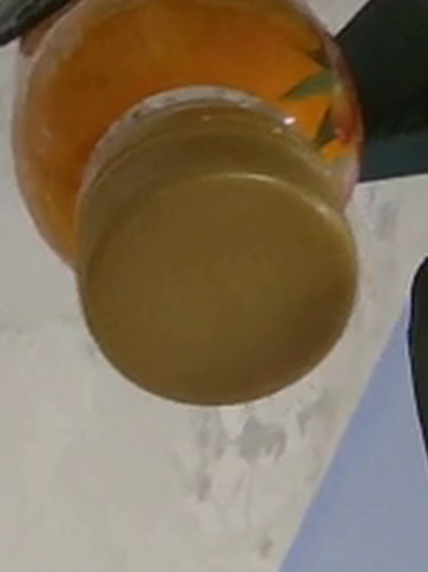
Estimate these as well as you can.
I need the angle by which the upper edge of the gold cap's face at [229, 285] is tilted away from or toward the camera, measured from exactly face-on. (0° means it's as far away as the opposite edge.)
Toward by 29 degrees.
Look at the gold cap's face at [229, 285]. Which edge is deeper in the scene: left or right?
Right.
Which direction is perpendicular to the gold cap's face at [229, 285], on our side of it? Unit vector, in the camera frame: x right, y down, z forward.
[0.11, 0.49, -0.87]
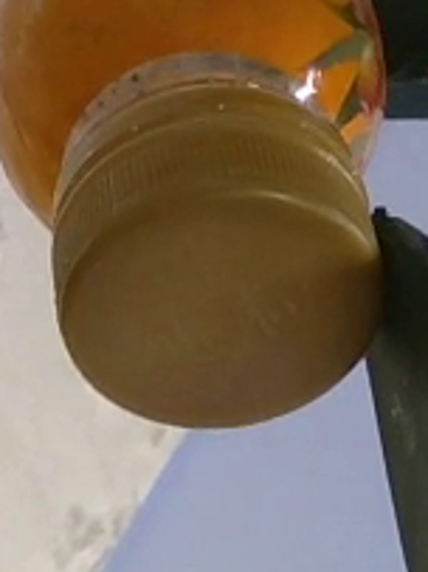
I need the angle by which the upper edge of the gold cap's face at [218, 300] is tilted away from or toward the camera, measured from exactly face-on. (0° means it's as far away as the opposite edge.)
Toward by 39 degrees.
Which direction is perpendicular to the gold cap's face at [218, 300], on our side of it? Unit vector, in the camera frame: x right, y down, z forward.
[0.08, 0.61, -0.79]
